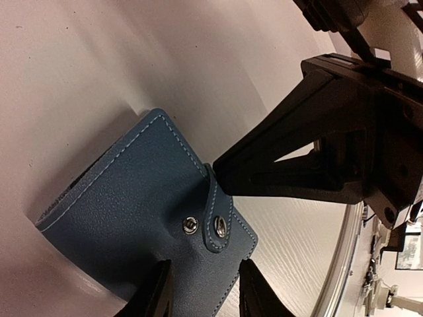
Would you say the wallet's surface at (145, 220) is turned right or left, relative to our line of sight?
Right.
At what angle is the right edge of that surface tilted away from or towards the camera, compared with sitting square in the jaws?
Away from the camera by 43 degrees.
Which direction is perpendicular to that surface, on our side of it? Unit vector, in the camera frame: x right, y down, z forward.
x=0.70, y=-0.08, z=-0.71
